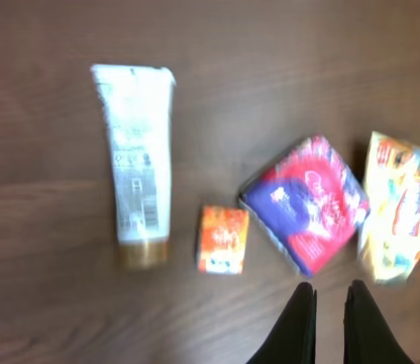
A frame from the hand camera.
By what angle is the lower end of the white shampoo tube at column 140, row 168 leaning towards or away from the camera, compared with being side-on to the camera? Away from the camera by 3°.
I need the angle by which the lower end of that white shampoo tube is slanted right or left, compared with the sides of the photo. Right by 2°.
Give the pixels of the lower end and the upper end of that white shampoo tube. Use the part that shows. column 145, row 267 and column 136, row 65
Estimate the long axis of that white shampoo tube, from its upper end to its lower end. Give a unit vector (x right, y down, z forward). x=0.02, y=1.00, z=0.09
